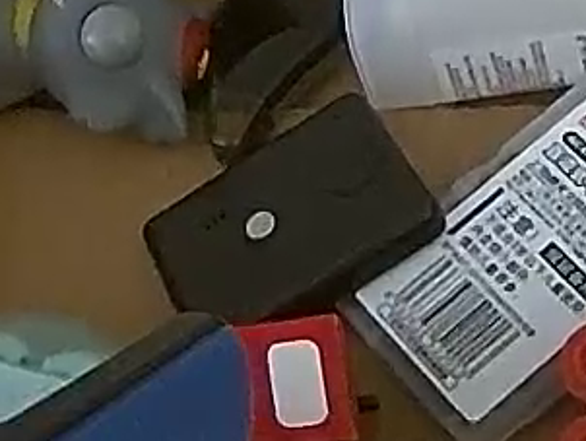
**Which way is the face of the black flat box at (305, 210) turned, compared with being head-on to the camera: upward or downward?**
Up.

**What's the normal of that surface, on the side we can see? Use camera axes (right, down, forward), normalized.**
x=-0.36, y=-0.56, z=-0.75

